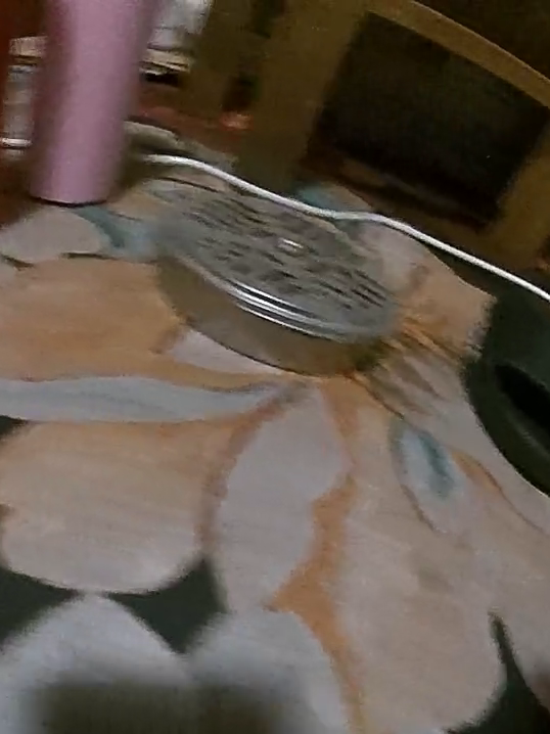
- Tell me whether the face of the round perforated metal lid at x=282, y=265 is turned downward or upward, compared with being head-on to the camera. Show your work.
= Normal (right, down, forward): x=0.37, y=-0.73, z=-0.57
Result: Up.
